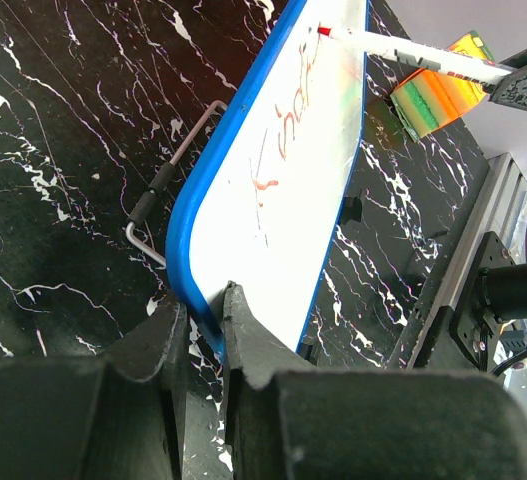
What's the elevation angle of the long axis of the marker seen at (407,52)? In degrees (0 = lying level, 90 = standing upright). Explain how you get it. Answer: Ends: left (318,28); right (509,79)
Axis, right to left (right, down, forward): (-0.95, -0.30, -0.05)
Up: (0.62, -0.26, -0.74)
Result: 28 degrees
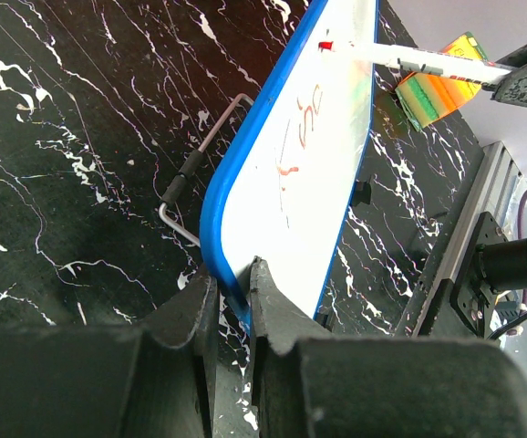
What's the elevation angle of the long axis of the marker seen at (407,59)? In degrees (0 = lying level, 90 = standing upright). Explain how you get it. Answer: Ends: right (511,76); left (318,44)
Axis, left to right (right, down, forward): (0.98, 0.16, 0.08)
Up: (0.58, -0.27, -0.77)
Result: 28 degrees
